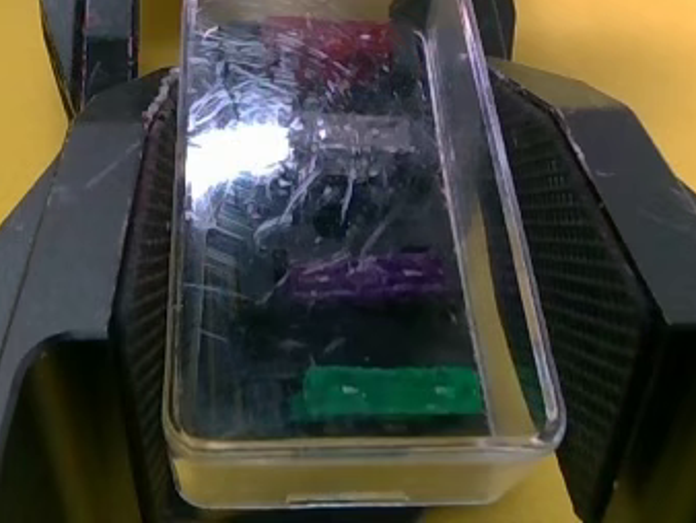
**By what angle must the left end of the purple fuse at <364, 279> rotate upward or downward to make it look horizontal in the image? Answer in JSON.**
{"turn": "up", "degrees": 5}

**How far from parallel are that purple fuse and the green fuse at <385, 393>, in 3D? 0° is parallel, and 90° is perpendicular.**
5°

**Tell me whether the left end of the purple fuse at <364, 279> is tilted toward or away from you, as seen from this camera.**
toward

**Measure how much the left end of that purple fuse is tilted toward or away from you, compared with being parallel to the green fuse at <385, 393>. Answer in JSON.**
{"direction": "toward", "degrees": 4}

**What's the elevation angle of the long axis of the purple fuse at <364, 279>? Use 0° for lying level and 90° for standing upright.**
4°

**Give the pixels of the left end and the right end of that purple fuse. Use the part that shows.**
<283, 286> and <446, 273>

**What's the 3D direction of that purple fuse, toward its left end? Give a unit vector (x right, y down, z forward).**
(-0.99, 0.09, -0.15)

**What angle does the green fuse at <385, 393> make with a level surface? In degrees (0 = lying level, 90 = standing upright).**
7°

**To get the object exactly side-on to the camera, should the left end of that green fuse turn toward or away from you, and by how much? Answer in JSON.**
{"turn": "away", "degrees": 6}

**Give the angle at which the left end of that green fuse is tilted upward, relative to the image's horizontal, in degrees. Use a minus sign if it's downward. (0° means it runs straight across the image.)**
-2

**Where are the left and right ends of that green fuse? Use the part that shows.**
<292, 395> and <480, 390>

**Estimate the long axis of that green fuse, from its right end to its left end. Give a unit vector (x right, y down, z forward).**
(-1.00, 0.04, -0.07)

